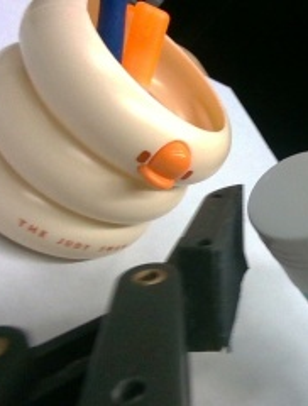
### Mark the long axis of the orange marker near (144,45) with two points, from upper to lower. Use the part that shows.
(153,5) and (135,83)

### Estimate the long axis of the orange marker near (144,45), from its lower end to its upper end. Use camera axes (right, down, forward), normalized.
(0.22, -0.86, -0.46)

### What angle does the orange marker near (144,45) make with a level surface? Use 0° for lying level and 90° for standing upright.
62 degrees

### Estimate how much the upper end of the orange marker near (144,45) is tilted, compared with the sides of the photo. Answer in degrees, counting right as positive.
13

